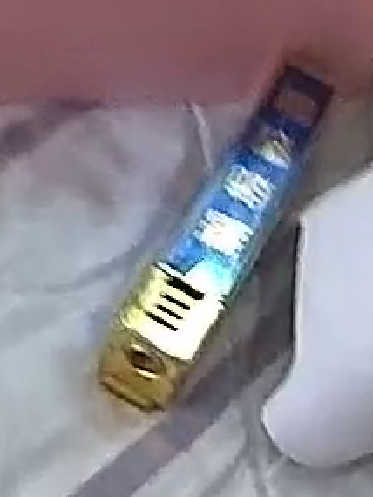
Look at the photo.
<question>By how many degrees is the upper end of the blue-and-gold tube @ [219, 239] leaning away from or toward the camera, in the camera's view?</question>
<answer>Away by 37 degrees</answer>
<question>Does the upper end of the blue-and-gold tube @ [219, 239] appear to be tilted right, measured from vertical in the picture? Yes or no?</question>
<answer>Yes</answer>
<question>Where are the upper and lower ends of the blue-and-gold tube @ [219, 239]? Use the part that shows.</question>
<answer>[311, 74] and [121, 401]</answer>
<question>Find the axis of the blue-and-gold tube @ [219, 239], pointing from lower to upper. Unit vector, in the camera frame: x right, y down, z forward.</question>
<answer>[0.43, -0.71, 0.56]</answer>
